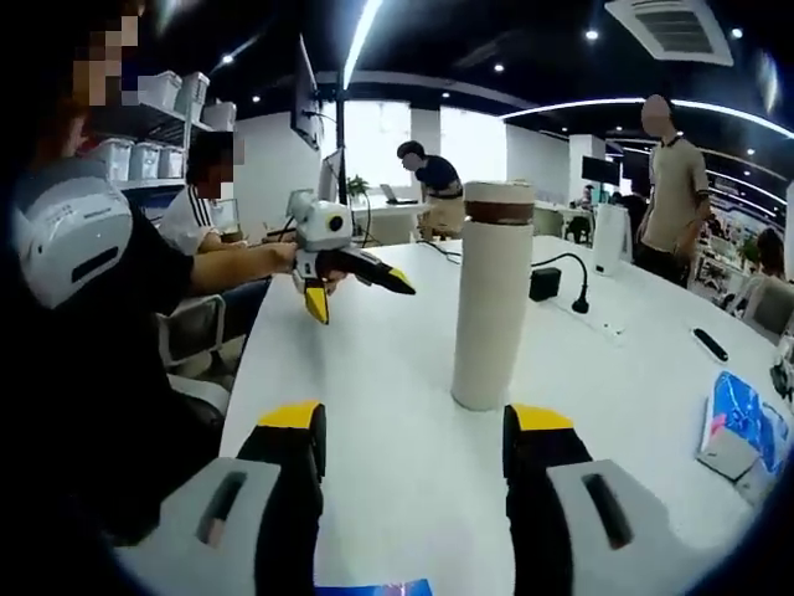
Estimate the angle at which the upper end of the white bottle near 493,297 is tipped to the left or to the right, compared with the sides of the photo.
6 deg right.
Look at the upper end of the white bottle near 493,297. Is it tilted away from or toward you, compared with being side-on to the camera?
Toward.
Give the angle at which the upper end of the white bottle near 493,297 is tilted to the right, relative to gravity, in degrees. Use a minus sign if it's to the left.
-2
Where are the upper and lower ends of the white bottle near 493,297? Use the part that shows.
500,183 and 476,410
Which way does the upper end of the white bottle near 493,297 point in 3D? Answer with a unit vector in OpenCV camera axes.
(-0.05, -0.91, -0.42)
